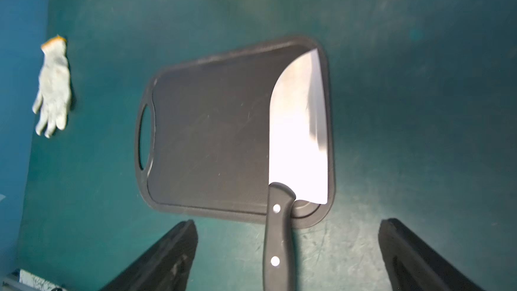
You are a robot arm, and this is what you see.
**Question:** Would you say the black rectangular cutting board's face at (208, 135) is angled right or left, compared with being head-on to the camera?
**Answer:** Left.

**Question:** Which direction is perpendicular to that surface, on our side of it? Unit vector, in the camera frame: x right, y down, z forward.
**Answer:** [-0.46, -0.04, -0.88]

